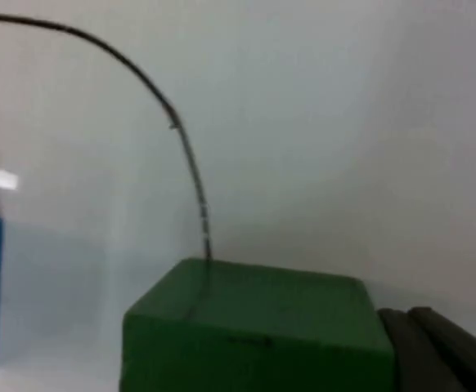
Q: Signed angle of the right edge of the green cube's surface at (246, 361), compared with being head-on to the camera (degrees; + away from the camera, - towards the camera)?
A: -8
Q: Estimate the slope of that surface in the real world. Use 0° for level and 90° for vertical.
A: 8°
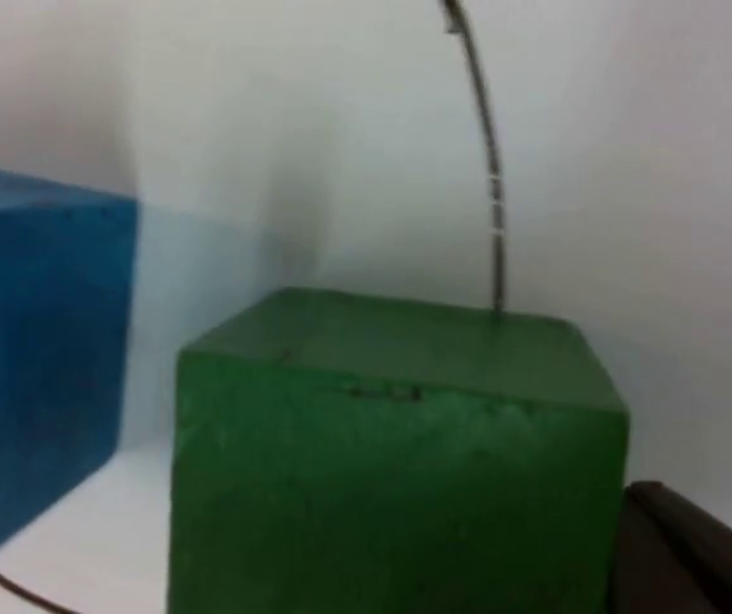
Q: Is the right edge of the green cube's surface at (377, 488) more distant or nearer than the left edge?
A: nearer
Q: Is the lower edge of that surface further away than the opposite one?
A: yes
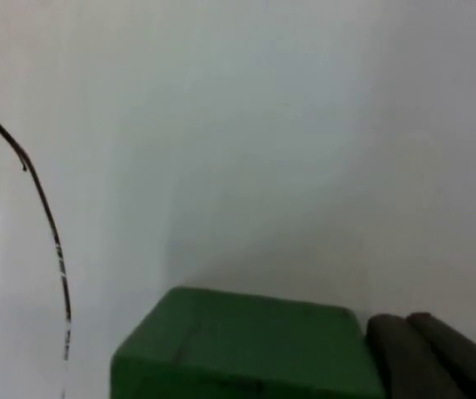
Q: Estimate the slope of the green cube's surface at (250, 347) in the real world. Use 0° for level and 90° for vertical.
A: 89°
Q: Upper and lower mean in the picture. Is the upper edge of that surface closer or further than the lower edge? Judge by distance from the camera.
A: further
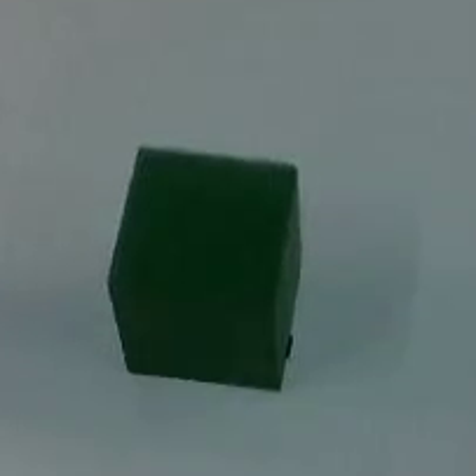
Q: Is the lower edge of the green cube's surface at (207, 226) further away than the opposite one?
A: no
